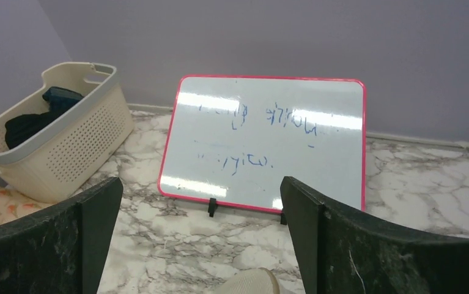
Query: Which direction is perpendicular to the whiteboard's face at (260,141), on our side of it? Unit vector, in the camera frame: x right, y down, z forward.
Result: (-0.14, -0.29, -0.95)
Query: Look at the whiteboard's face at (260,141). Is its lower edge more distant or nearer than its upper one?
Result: nearer
